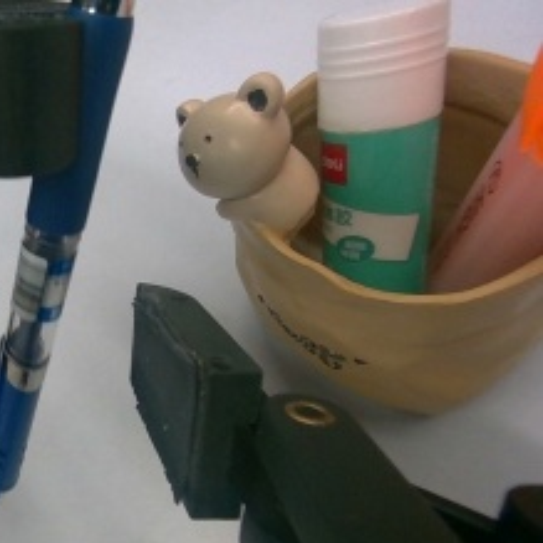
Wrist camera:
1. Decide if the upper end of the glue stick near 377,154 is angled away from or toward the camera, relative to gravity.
away
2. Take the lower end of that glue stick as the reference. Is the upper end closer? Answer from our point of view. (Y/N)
Y
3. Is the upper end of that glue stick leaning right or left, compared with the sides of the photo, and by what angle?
2° right
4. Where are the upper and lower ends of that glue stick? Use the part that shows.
381,4 and 373,291
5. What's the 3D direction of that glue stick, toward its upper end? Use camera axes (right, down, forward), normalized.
x=-0.06, y=-0.89, z=-0.45
